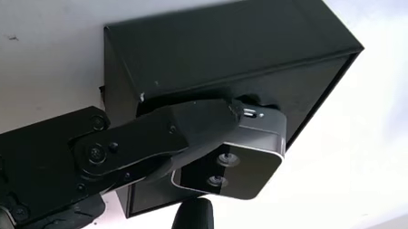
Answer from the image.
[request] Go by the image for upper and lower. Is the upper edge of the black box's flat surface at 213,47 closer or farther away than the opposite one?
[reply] farther away
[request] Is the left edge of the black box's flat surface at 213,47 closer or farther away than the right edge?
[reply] closer
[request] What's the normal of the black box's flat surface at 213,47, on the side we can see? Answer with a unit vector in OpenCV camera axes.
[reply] (0.19, -0.69, -0.69)
